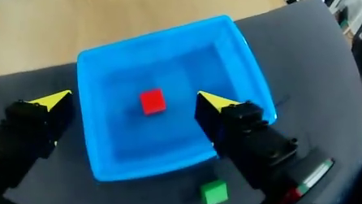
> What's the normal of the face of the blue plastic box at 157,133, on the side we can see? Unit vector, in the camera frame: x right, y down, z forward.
[0.15, -0.16, -0.98]
